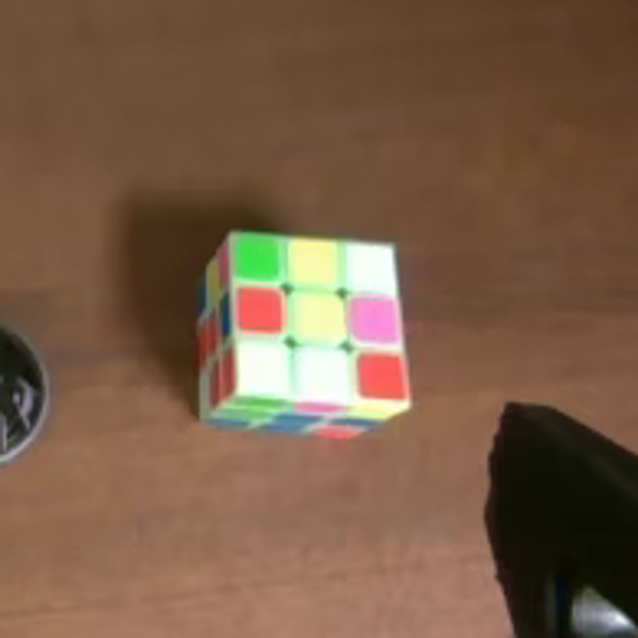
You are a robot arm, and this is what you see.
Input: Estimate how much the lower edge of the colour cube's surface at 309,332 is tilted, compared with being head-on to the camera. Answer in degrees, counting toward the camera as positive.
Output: 16
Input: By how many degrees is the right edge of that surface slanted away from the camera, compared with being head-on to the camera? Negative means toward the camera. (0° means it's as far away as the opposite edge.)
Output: 17
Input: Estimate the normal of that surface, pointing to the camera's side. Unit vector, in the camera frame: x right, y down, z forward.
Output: [0.29, -0.27, -0.92]
